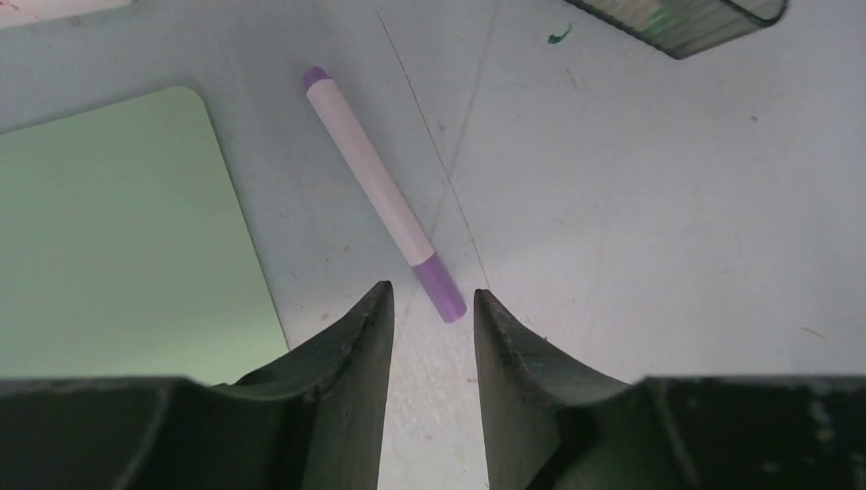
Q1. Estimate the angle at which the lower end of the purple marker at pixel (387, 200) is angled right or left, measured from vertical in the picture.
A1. Right by 31°.

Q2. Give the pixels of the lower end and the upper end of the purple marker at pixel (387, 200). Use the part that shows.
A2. (459, 318) and (308, 71)

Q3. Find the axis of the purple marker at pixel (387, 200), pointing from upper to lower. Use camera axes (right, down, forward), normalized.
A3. [0.51, 0.85, 0.11]

